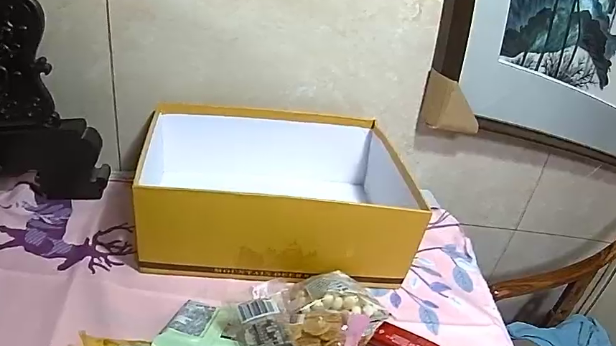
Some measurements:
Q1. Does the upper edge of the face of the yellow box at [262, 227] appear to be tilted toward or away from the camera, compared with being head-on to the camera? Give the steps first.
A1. Normal (right, down, forward): [0.13, 0.52, -0.84]
Result: toward the camera

